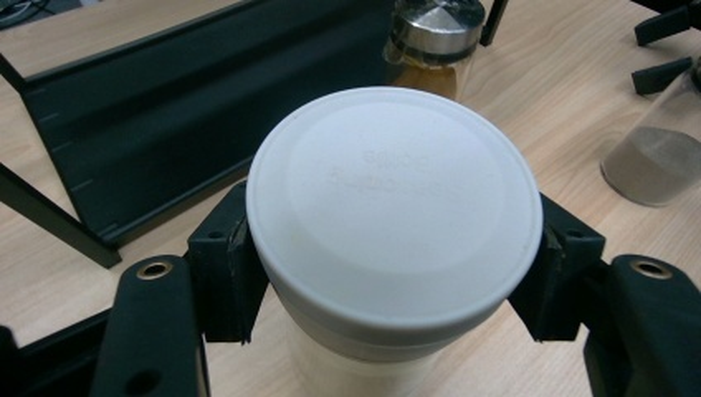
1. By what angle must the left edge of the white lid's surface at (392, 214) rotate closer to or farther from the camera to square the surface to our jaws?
turn it 2 deg farther from the camera
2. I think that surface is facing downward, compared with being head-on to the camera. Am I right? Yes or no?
no
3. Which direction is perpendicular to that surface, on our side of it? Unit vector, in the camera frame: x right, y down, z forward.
(0.03, -0.54, -0.84)
